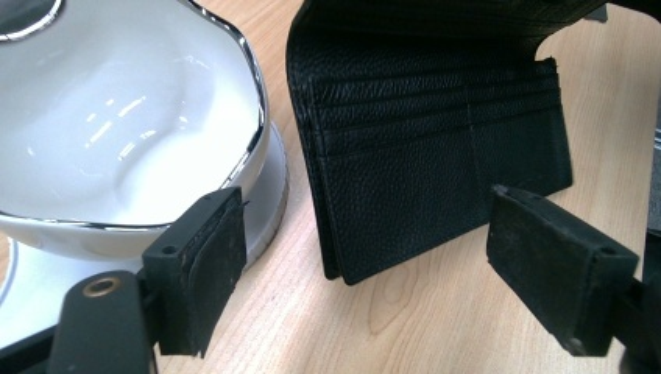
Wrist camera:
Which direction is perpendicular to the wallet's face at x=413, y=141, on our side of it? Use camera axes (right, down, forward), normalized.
[0.45, -0.01, -0.89]
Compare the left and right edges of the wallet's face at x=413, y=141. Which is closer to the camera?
Left.
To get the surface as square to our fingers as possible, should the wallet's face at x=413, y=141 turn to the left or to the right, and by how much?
Turn it left by 28°.
